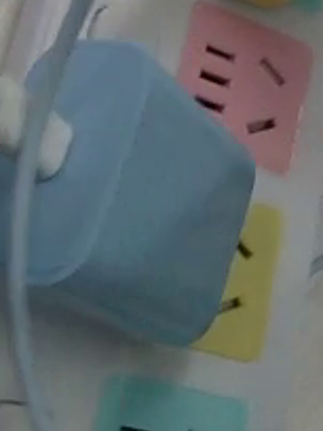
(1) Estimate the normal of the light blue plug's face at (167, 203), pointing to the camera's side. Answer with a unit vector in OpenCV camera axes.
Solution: x=0.67, y=0.11, z=-0.73
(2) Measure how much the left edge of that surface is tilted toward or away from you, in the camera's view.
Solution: toward me by 43°
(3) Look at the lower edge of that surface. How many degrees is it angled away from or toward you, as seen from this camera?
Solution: away from me by 7°
